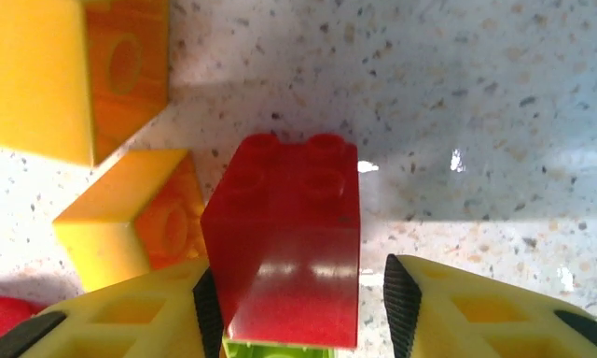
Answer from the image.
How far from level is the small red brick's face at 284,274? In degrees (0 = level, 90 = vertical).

2°

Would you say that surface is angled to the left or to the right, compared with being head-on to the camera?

left

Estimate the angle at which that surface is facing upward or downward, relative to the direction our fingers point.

down by 1°

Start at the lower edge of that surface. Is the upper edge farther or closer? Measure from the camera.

closer

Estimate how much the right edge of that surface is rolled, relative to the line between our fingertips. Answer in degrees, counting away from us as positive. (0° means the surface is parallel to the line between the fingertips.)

-5

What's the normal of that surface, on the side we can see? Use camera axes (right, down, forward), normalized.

(-0.10, 0.56, -0.83)

